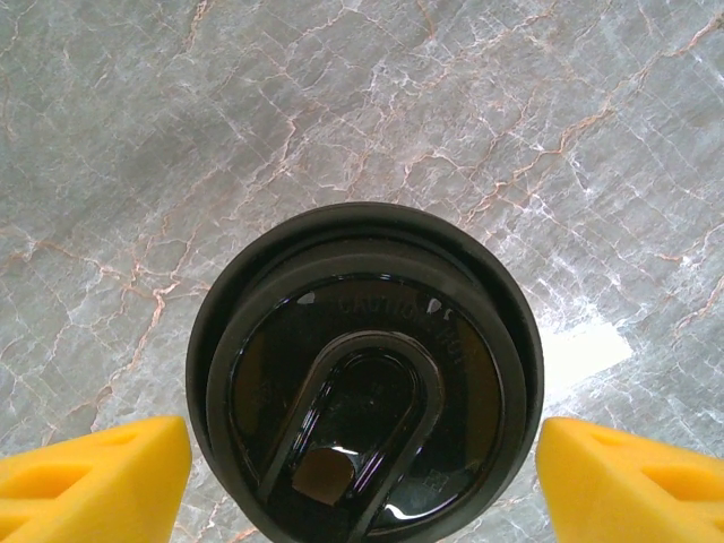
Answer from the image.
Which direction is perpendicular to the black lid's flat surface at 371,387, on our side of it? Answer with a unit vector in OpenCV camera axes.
(0.03, 0.22, -0.97)
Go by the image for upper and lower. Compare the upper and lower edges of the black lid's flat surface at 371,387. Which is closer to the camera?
The upper edge
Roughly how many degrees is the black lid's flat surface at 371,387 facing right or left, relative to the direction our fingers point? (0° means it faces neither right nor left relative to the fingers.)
Right by 2°
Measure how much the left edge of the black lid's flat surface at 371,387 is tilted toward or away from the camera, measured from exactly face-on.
Toward the camera by 3°
